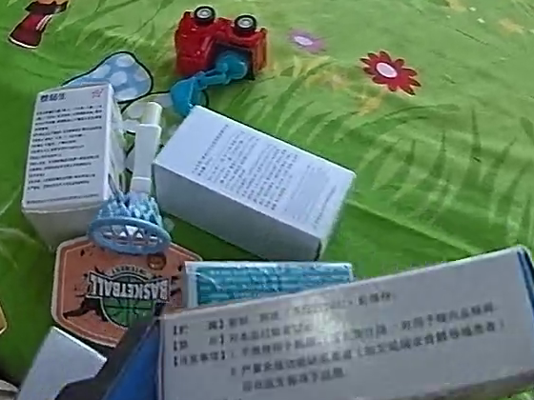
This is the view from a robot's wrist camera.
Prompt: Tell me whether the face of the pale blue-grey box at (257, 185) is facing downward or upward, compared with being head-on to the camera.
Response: Upward.

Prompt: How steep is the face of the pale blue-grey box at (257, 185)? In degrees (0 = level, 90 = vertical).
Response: 2°.

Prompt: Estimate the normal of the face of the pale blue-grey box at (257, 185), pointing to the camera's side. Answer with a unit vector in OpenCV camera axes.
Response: (0.08, -0.56, -0.83)

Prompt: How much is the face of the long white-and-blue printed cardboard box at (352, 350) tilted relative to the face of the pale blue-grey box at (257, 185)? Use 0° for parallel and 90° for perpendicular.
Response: 24°.

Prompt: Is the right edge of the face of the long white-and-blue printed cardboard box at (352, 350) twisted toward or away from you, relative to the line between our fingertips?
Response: Toward me.

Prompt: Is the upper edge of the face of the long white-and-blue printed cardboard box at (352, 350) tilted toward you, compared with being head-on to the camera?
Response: No.

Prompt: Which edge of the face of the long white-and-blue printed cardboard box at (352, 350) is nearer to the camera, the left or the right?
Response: The right edge.

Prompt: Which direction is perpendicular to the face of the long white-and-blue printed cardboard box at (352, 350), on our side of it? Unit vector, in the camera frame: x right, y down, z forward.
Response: (-0.31, -0.47, -0.83)

